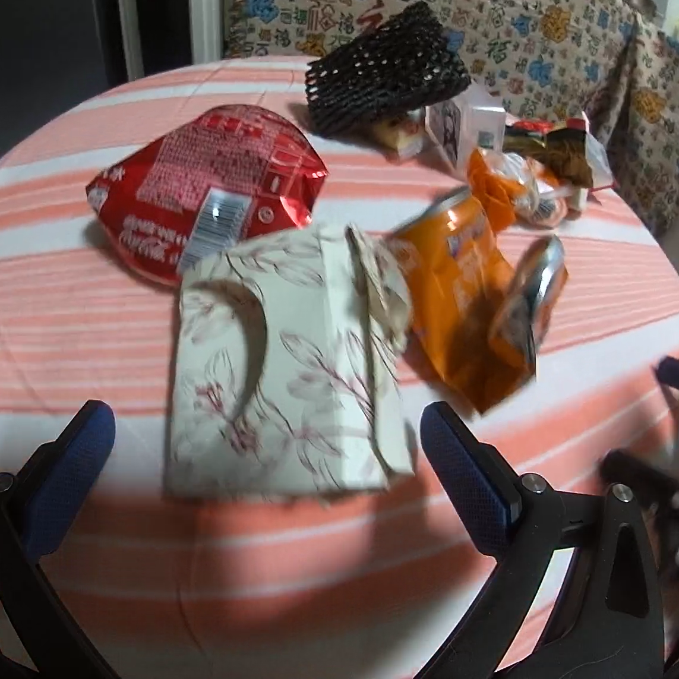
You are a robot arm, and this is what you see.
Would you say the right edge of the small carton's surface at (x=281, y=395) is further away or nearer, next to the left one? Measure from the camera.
Nearer
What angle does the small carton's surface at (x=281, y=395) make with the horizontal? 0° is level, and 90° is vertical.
27 degrees
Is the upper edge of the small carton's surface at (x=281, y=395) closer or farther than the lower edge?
Farther
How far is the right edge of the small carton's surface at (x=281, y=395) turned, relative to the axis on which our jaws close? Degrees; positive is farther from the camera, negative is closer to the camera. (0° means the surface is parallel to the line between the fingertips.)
-24
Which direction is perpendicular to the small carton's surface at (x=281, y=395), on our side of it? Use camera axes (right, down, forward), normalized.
[-0.23, -0.32, -0.92]
